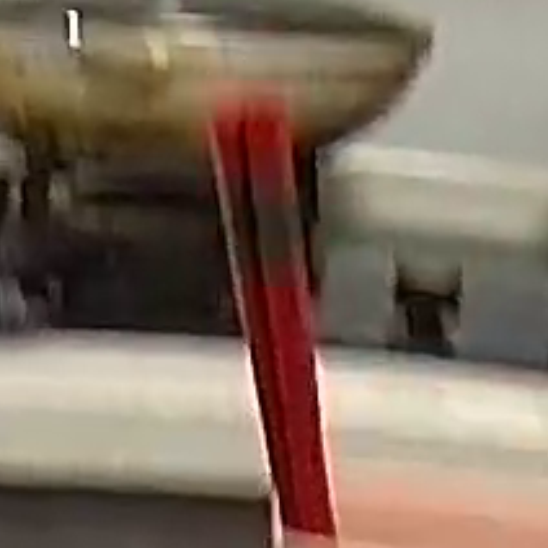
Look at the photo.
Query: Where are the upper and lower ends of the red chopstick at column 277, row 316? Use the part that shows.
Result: column 248, row 95 and column 308, row 539
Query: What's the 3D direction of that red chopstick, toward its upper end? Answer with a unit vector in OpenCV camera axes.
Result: x=-0.13, y=-0.96, z=-0.25
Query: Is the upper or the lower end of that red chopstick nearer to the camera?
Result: the upper end
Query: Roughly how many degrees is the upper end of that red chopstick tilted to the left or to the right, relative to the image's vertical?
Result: to the left by 8°
